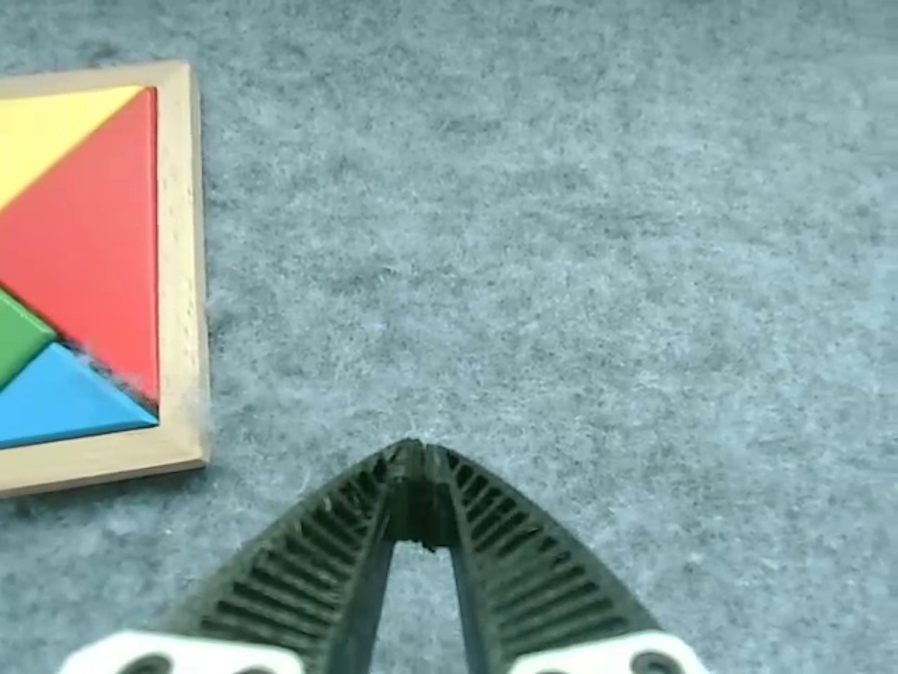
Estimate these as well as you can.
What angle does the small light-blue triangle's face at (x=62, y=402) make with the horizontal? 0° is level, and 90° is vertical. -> 1°
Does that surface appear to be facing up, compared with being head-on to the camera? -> yes
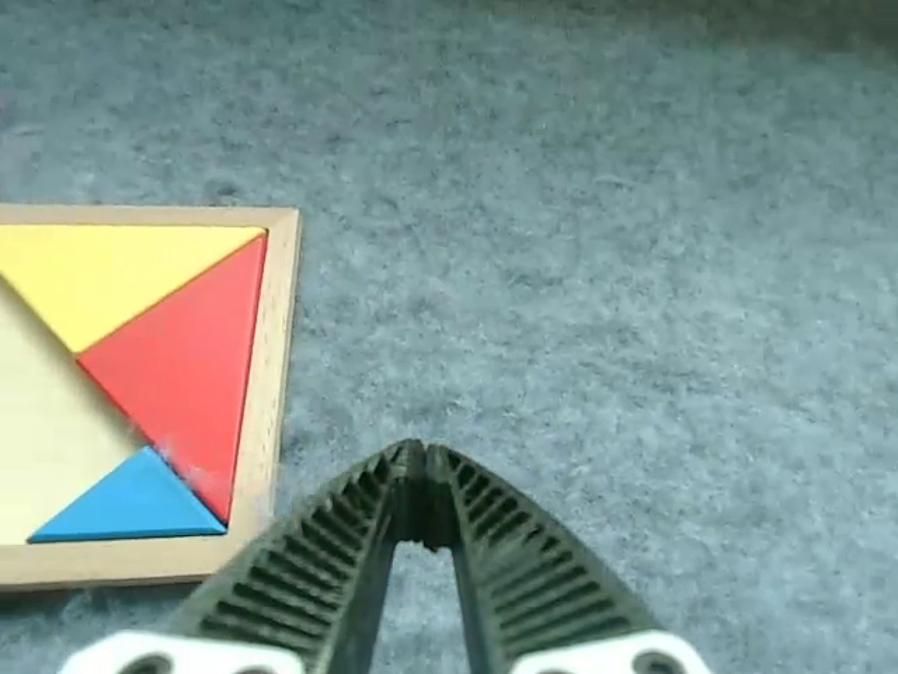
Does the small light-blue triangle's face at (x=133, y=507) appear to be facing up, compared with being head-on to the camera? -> yes
